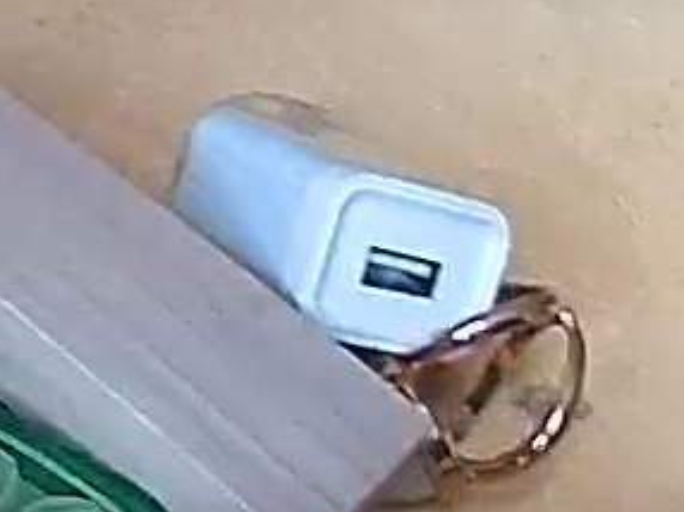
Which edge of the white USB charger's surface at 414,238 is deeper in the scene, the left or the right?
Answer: right
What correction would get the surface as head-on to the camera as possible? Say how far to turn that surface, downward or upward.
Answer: turn it 13 degrees up
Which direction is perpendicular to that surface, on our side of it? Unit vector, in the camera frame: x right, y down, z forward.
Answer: [0.49, 0.20, -0.85]
